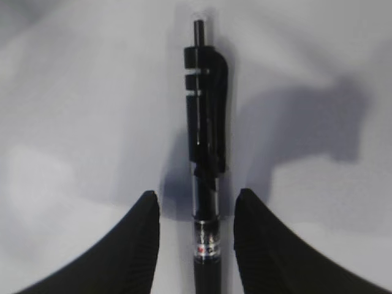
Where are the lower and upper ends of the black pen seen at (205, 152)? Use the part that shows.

(206, 293) and (205, 19)

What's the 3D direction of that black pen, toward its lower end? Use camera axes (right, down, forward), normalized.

x=0.01, y=0.97, z=0.25

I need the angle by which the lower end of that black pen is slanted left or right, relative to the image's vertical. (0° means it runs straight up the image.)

0 degrees

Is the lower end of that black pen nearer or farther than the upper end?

farther

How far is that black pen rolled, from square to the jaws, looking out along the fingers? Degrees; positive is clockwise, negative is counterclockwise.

-1

